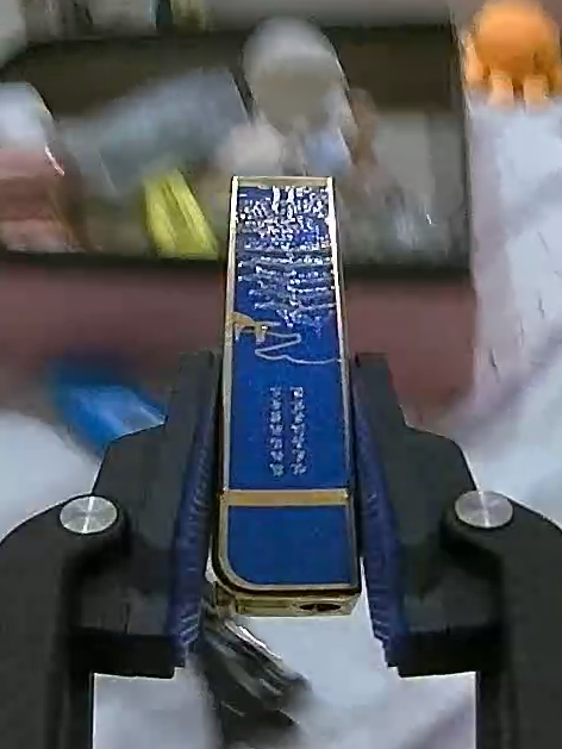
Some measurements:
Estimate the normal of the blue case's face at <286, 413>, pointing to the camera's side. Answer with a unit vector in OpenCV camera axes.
[0.01, -0.57, -0.82]
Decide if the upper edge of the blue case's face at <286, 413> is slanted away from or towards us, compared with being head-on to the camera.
Away
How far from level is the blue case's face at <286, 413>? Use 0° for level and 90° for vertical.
12°
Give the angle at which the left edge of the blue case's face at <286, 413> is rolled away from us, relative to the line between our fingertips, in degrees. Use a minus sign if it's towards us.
0
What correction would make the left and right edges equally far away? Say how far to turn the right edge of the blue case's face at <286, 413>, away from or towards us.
Turn it 1° towards us
